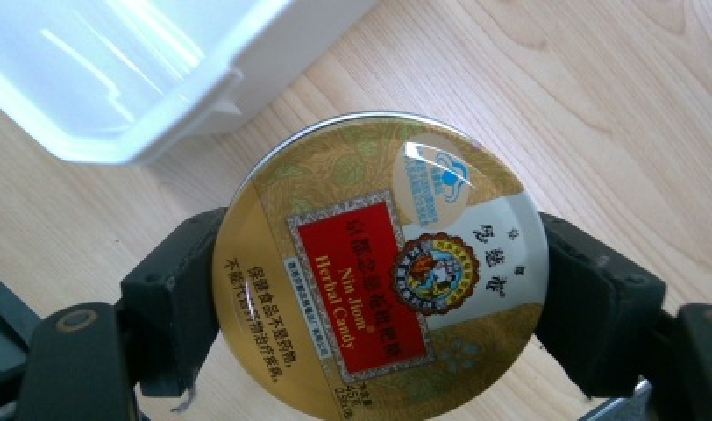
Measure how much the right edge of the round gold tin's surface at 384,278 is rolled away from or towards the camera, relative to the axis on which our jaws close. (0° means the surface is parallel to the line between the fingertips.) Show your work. Normal (right, down, forward): [0.05, 0.29, -0.96]
Line between the fingertips: [1.00, 0.01, 0.05]
Result: 0°.
